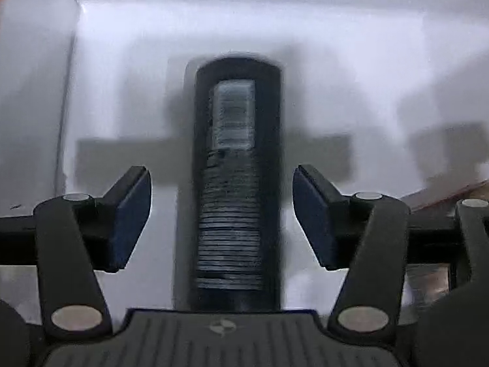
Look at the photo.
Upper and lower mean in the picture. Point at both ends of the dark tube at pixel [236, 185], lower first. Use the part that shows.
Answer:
[233, 313] and [238, 56]
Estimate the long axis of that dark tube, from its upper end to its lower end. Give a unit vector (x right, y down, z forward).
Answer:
[-0.01, 0.99, -0.17]
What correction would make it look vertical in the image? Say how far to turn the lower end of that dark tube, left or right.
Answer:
turn it 1° right
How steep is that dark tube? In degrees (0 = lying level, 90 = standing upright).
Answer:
2°
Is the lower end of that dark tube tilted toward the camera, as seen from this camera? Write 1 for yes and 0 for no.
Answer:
1
